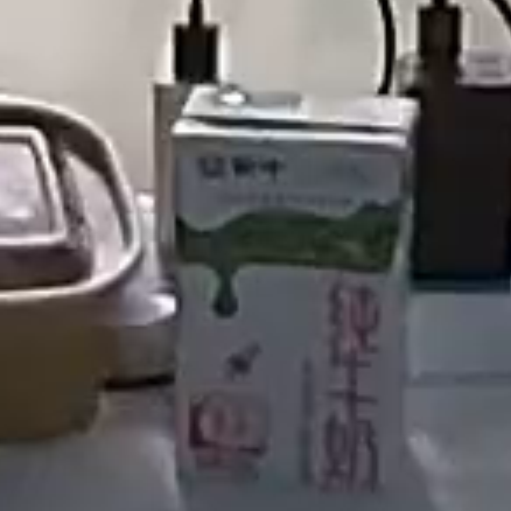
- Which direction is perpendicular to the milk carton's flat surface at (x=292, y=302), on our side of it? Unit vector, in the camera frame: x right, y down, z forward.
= x=-0.16, y=0.36, z=-0.92
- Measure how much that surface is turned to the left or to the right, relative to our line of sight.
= to the left by 9°
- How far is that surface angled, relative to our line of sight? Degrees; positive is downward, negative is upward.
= 23
